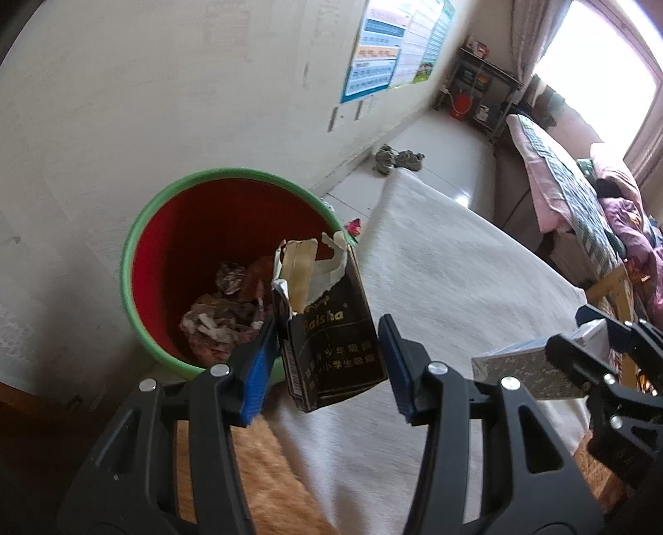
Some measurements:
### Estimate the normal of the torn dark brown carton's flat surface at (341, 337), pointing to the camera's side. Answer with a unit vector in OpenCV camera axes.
(0.03, 0.03, -1.00)

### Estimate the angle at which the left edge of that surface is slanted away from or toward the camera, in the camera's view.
4° toward

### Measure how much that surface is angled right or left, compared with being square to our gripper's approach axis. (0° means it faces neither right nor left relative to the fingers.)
1° right

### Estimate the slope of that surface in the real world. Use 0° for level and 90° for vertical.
34°

